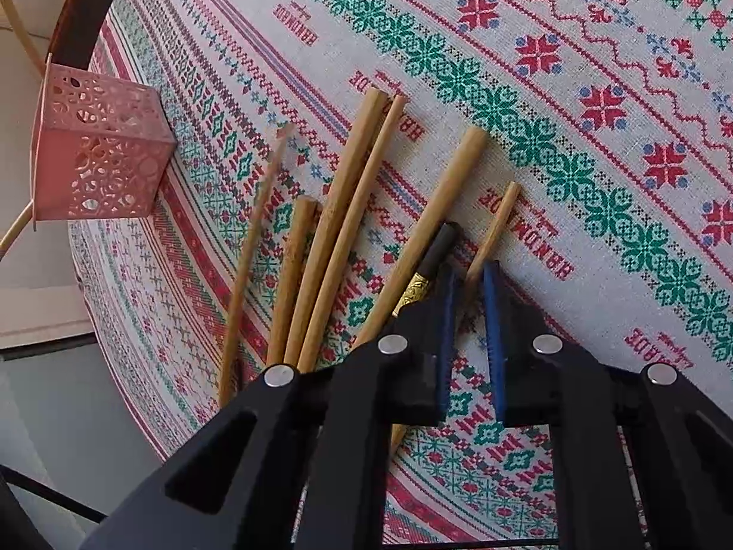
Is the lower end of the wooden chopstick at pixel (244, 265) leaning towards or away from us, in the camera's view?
away

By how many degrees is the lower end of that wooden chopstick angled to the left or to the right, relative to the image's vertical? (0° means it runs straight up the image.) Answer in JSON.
{"direction": "left", "degrees": 13}

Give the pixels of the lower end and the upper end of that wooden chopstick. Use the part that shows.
(223, 407) and (287, 126)

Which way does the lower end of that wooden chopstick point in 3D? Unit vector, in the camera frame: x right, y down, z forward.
[-0.34, 0.86, 0.38]

